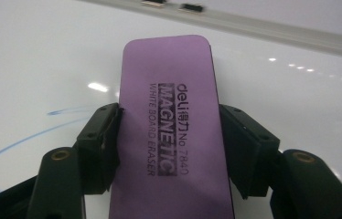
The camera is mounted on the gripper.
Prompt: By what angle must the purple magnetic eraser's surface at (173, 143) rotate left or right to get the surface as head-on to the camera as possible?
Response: 0°

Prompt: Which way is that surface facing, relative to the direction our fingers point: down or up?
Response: Up

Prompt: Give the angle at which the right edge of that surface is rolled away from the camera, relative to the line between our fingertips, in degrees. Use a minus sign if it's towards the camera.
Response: -7

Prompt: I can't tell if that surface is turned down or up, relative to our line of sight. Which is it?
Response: Up

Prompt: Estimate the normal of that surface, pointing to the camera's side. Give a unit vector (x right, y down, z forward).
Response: x=-0.01, y=-0.36, z=-0.93

